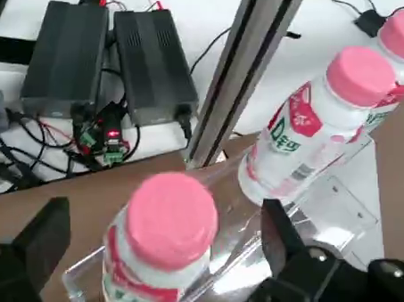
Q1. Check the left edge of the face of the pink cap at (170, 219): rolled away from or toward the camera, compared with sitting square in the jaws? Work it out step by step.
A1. Normal (right, down, forward): [0.23, -0.41, -0.88]
Line between the fingertips: [1.00, 0.00, 0.03]
Result: toward

